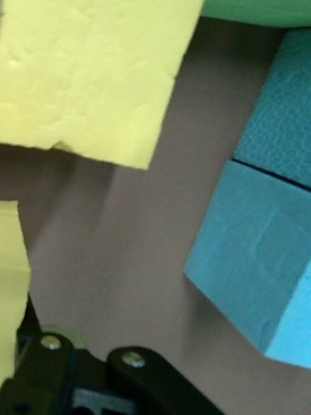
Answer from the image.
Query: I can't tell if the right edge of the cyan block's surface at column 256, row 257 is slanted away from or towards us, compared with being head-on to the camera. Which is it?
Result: towards us
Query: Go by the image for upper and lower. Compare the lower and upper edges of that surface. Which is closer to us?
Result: the lower edge
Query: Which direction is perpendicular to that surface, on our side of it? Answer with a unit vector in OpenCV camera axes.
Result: x=-0.86, y=-0.21, z=-0.47
